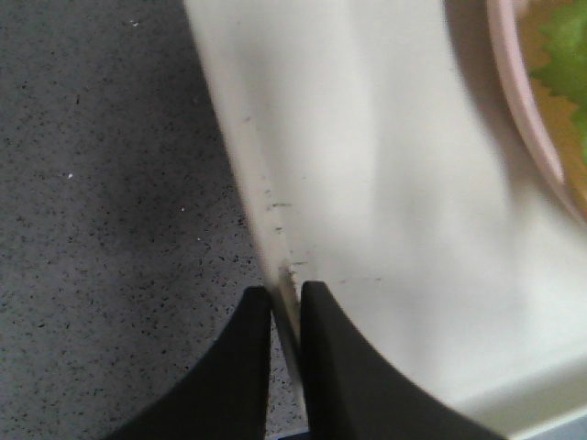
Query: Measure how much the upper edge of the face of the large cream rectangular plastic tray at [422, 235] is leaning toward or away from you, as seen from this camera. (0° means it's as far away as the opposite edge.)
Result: toward me by 7 degrees
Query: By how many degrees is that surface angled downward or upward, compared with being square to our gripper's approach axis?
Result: upward by 19 degrees
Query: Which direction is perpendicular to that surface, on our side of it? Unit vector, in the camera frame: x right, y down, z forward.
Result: [0.00, 0.09, -1.00]
